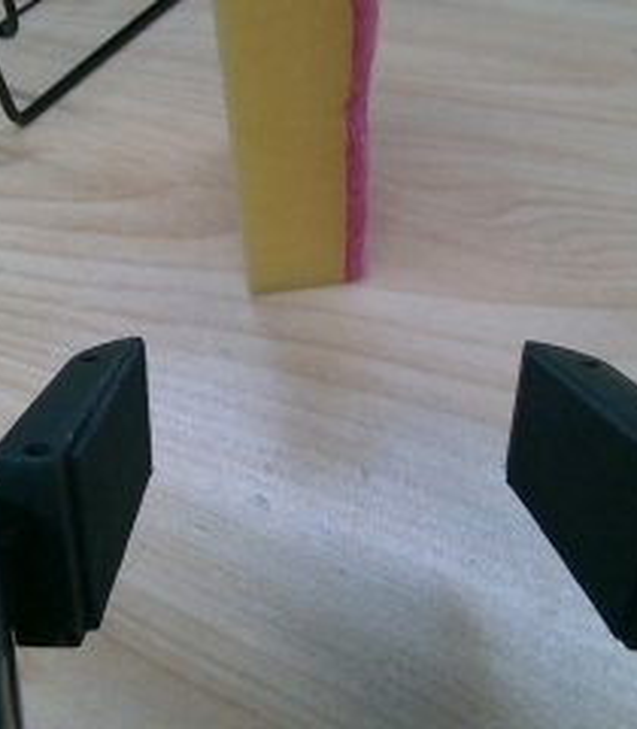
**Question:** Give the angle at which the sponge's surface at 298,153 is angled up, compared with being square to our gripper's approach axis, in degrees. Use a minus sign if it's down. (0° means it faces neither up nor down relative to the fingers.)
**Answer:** -36

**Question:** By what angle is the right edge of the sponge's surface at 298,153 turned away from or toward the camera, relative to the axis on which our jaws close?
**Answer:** away from the camera by 4 degrees

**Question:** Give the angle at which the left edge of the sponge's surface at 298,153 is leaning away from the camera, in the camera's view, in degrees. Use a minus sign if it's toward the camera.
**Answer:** -6

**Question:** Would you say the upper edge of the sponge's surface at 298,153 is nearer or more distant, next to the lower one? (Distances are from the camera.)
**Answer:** nearer

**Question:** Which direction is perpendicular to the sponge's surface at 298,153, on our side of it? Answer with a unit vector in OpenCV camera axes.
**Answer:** [0.10, 0.81, -0.58]

